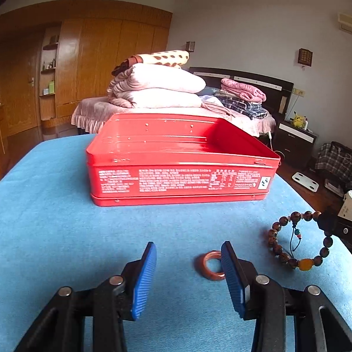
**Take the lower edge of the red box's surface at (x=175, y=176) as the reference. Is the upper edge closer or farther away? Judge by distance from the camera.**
closer

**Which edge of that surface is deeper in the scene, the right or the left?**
right

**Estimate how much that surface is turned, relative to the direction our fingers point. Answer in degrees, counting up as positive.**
-22

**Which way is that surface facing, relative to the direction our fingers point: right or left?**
right

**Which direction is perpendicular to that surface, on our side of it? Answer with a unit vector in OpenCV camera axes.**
[0.17, 0.49, -0.85]

